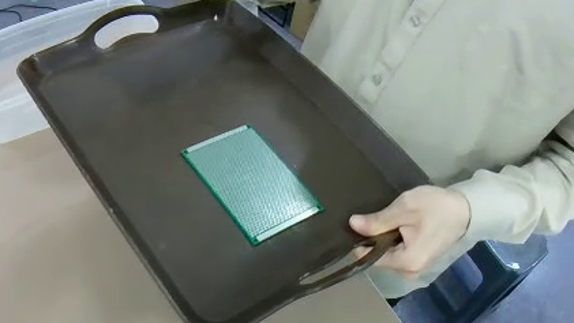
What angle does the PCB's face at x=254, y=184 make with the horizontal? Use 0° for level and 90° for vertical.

3°

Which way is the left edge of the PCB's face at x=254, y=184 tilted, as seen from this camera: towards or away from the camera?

towards

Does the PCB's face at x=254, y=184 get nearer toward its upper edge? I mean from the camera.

no

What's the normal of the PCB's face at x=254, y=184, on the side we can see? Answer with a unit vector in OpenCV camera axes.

x=0.24, y=-0.65, z=-0.72

